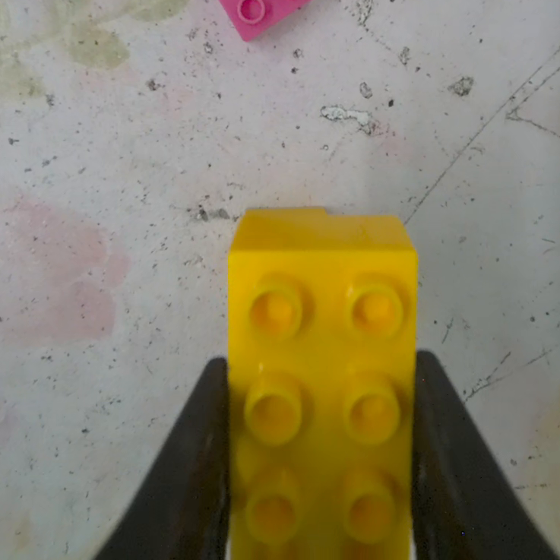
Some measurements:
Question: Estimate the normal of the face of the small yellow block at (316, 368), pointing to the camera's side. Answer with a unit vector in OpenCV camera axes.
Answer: (-0.01, 0.33, -0.94)

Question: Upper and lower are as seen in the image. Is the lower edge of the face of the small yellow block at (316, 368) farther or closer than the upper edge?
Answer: farther

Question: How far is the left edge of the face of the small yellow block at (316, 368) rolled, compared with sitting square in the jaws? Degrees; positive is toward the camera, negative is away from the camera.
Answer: 3

